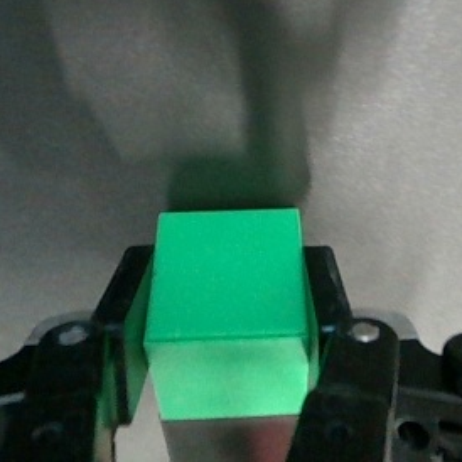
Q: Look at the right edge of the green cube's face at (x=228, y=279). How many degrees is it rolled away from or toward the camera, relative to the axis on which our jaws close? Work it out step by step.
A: Normal (right, down, forward): x=-0.03, y=-0.67, z=-0.74
Line between the fingertips: x=1.00, y=-0.01, z=-0.07
Result: away by 2 degrees
